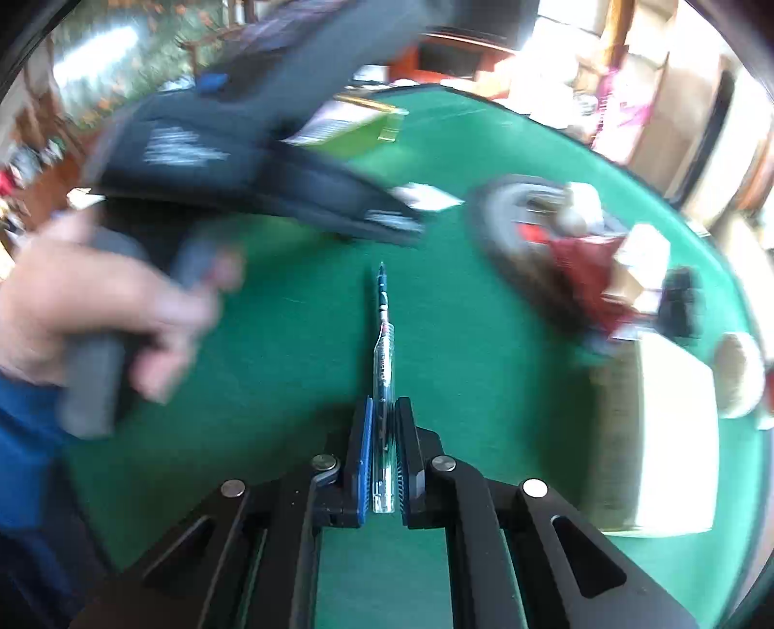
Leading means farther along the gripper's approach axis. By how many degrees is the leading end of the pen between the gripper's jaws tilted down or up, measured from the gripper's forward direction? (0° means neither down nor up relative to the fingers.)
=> 38° up
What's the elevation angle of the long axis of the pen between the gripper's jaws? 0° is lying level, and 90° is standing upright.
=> 4°
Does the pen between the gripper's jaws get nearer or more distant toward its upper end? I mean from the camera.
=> more distant
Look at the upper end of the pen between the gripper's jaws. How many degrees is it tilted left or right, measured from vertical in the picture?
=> 0°
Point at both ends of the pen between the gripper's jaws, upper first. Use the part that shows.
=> (384, 262) and (383, 513)
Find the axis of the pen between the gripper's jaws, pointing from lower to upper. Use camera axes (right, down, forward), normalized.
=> (0.00, -0.77, 0.64)
